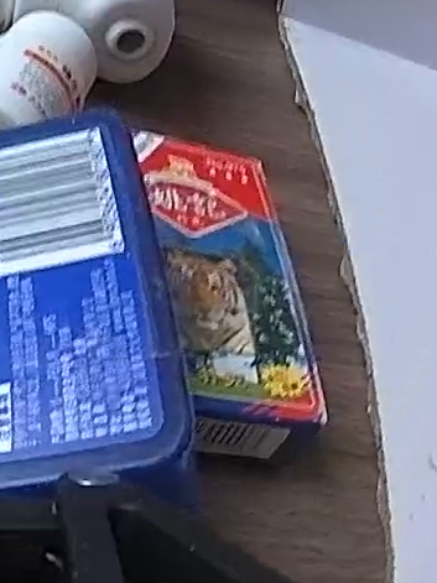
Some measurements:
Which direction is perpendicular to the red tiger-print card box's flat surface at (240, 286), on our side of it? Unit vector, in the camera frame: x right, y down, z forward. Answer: [0.41, -0.64, -0.65]
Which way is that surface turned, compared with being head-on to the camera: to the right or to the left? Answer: Right.
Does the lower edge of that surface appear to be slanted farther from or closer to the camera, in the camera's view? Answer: Closer.
